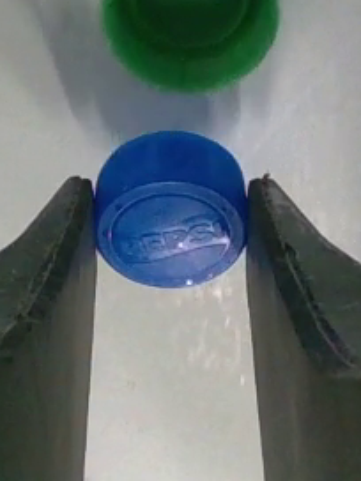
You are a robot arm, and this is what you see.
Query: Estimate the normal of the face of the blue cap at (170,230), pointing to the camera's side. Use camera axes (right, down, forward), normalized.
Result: (0.03, 0.63, -0.78)
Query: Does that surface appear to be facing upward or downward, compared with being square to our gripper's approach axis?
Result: Up
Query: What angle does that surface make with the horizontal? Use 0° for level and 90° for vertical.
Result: 6 deg
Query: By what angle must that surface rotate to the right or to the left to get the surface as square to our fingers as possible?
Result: Turn it left by 2 deg
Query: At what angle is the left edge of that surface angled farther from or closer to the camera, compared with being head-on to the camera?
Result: Closer by 2 deg
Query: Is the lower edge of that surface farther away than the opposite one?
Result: Yes
